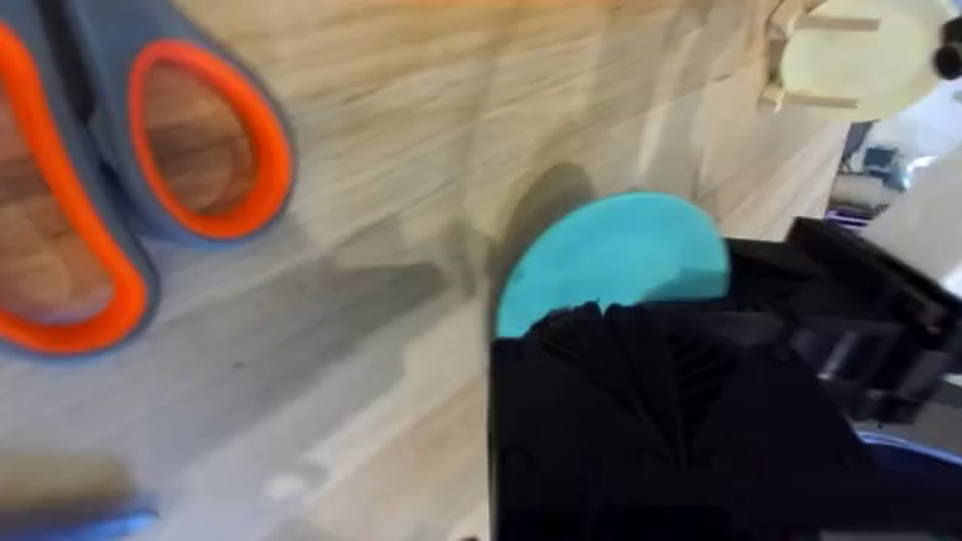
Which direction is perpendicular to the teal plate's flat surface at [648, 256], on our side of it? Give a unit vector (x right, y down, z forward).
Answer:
(0.10, 0.42, -0.90)
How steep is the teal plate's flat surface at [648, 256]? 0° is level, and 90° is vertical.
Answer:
44°
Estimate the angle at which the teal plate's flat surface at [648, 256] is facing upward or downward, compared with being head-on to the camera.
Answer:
25° downward
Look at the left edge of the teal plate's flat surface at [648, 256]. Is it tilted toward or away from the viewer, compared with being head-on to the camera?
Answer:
Toward the viewer
